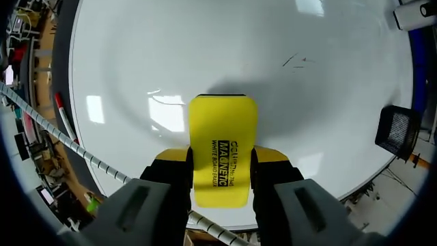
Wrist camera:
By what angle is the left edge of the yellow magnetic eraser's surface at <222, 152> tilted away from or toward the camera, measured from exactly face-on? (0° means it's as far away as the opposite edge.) 0 deg
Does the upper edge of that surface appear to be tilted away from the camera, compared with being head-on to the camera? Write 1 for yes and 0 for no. 0
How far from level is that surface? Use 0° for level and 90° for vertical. 6 deg
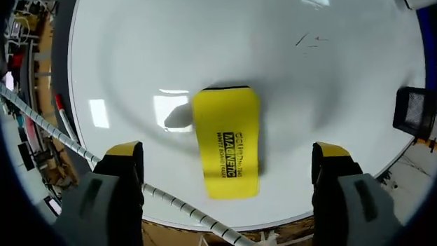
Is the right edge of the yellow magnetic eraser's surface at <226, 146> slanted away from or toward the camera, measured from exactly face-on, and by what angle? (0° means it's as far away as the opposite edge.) 5 deg toward the camera
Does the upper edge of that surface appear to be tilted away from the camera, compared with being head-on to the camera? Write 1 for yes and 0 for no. 0
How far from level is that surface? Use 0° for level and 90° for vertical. 2 deg
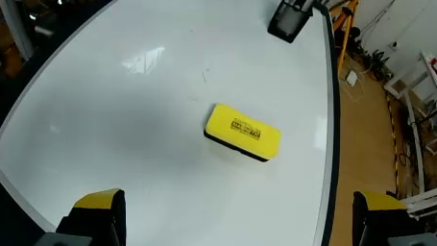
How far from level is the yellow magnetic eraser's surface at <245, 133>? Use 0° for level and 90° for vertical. 6 deg
